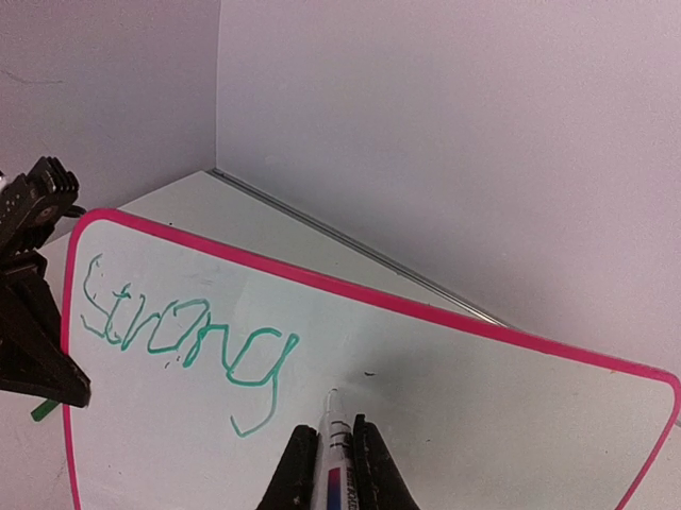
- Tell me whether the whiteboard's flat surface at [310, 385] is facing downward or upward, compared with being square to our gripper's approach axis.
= Up
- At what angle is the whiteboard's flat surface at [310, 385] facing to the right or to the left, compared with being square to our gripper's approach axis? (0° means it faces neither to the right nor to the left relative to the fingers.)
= Left by 5°
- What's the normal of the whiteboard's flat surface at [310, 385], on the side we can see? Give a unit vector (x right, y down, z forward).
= [-0.07, 0.01, -1.00]
